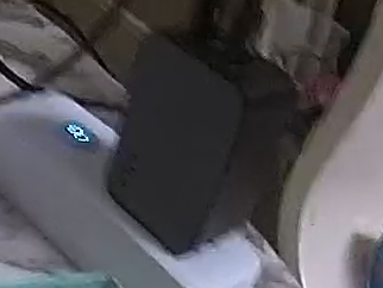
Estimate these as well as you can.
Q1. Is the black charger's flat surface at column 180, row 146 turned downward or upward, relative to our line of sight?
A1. downward

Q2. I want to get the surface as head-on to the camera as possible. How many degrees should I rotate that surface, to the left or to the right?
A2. turn it 34° to the right

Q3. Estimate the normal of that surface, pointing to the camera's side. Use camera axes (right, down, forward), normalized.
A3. [-0.54, 0.20, -0.82]

